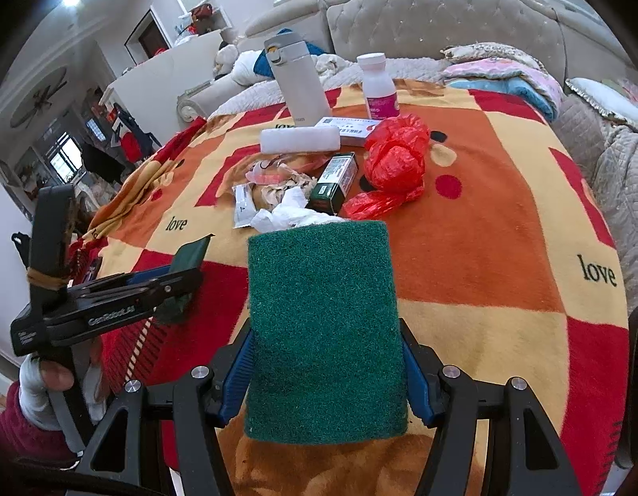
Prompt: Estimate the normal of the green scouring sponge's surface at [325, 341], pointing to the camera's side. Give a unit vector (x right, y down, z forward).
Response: [-0.14, -0.34, -0.93]

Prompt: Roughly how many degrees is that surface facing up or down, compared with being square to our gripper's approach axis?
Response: Up by 32 degrees.

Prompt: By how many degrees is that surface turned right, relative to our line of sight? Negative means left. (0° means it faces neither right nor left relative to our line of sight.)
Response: -7

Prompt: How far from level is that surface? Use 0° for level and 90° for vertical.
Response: 21 degrees.

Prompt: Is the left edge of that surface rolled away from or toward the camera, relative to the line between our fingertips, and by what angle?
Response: Away from the camera by 8 degrees.

